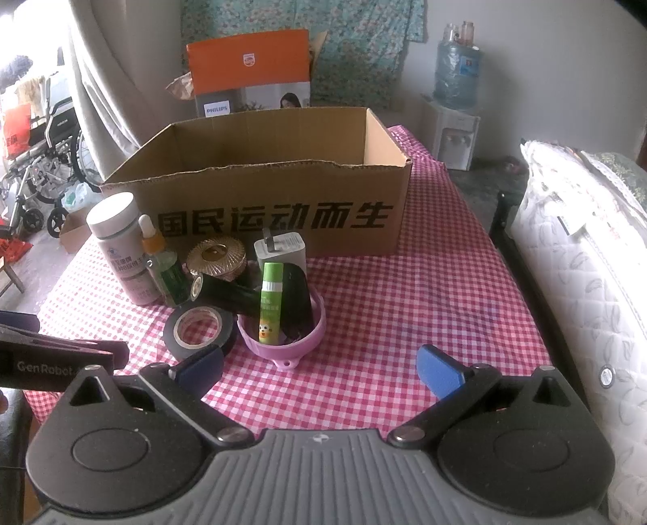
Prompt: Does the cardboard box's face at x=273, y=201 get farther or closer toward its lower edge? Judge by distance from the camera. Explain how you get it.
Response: Normal (right, down, forward): (0.05, 0.70, -0.71)
Result: Farther

